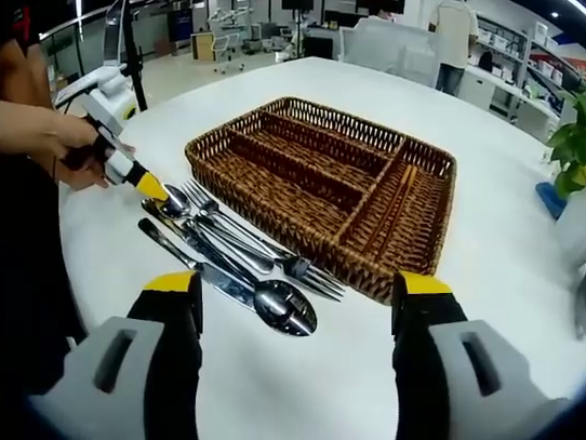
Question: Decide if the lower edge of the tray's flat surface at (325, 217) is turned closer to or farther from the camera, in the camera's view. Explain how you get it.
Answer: Normal (right, down, forward): [0.00, -0.61, -0.79]
Result: closer to the camera

